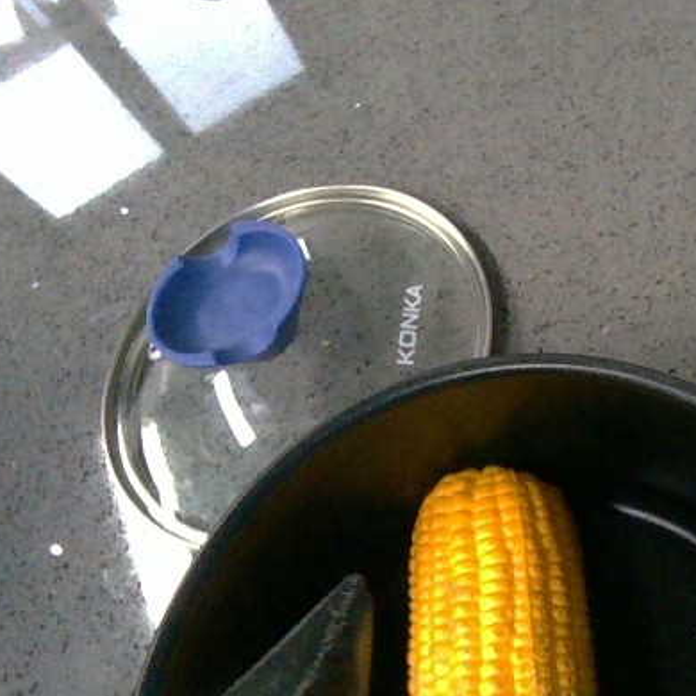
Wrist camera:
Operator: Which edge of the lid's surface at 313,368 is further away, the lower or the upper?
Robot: upper
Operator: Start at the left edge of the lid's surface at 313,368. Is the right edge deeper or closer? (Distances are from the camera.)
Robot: closer
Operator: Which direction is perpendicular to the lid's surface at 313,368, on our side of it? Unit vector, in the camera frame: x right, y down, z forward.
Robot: x=-0.37, y=-0.52, z=-0.77
